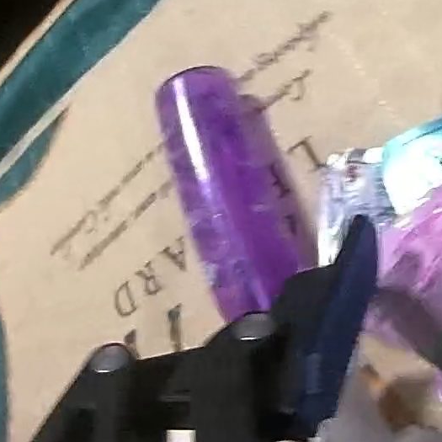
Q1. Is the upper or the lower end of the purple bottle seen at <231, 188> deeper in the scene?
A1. upper

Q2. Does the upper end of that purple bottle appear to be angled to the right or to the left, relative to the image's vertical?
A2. left

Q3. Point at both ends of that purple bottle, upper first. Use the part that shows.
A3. <194, 68> and <278, 305>

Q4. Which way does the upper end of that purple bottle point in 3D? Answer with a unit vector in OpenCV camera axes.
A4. x=-0.32, y=-0.90, z=0.29

